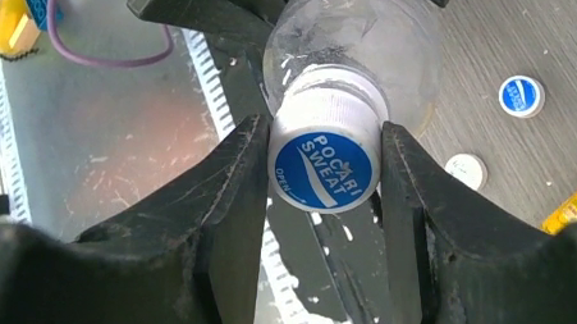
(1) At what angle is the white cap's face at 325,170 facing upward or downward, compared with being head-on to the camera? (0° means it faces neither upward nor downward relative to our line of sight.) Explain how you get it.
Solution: Normal (right, down, forward): (-0.09, 0.54, -0.84)
Result: Down by 34 deg.
